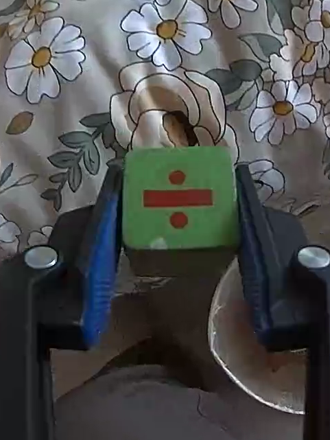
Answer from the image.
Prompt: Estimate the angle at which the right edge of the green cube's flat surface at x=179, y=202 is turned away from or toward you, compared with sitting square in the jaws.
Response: away by 2°

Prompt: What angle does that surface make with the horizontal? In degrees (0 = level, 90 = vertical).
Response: 11°

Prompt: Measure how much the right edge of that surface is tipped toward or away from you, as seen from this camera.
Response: away by 2°

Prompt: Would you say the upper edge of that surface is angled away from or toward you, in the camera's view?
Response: away

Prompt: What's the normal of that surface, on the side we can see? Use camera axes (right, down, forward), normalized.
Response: [0.01, -0.37, -0.93]

